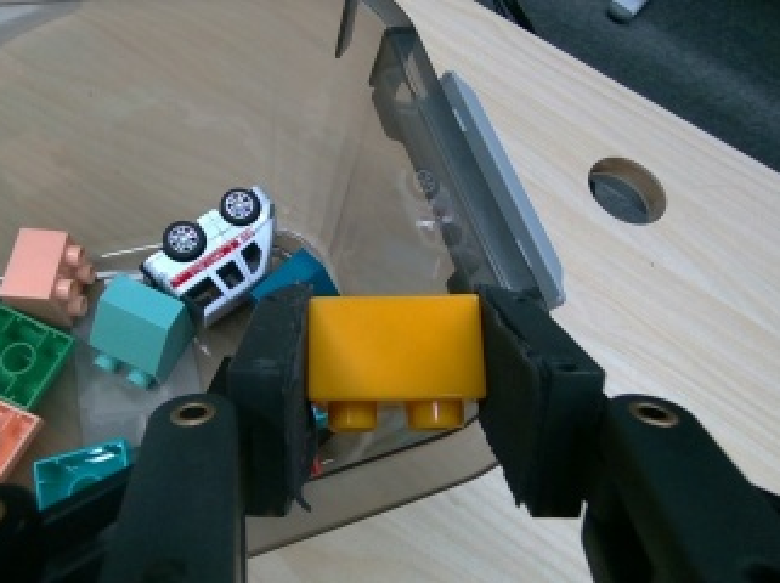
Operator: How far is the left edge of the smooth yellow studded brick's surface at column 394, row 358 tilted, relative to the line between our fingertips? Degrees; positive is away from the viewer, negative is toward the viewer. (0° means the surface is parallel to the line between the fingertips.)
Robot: 1
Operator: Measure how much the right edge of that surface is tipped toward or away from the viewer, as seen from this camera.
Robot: Away from the viewer by 4°
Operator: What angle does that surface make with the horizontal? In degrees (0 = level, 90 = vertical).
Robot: 13°
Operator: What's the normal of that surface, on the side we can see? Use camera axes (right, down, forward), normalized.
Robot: [0.07, -0.25, -0.97]
